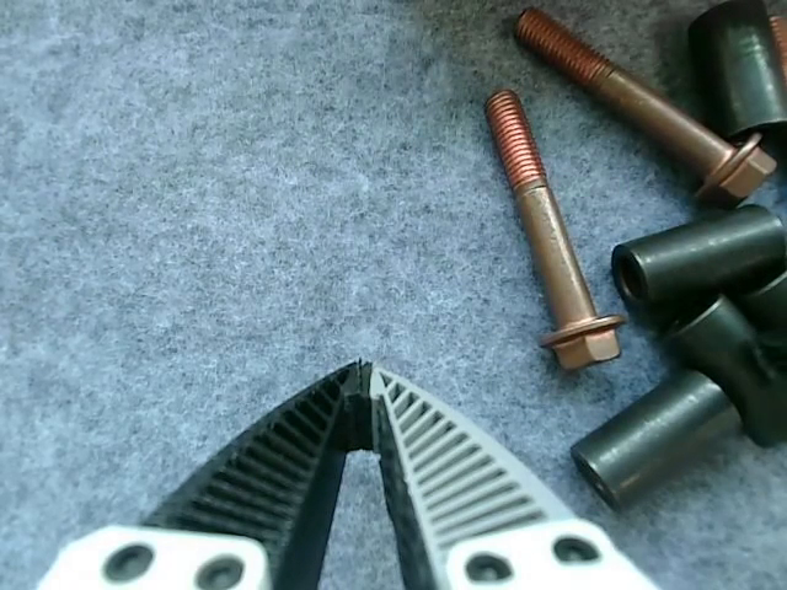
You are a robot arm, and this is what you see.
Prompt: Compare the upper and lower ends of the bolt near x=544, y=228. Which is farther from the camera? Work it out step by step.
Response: Ends: lower x=592, y=364; upper x=497, y=92
Axis, upper to lower (right, down, forward): x=0.25, y=0.94, z=-0.24
Result: upper

